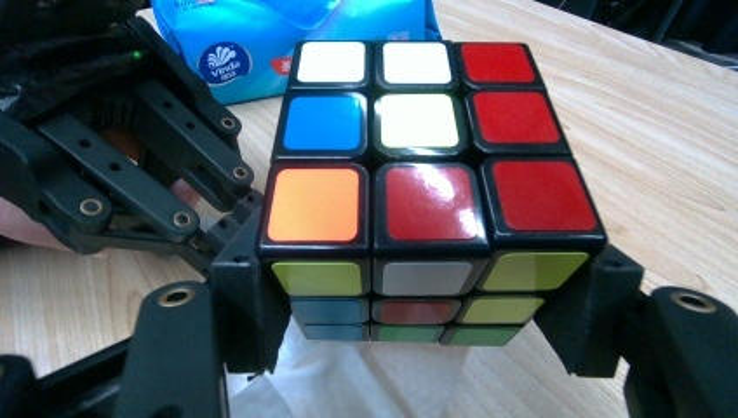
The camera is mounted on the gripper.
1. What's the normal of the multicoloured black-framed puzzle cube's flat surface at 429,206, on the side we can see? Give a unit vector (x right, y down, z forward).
(-0.01, -0.54, -0.84)
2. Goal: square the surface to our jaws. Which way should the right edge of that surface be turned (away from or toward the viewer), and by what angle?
turn it 1 degree away from the viewer
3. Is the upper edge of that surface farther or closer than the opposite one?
farther
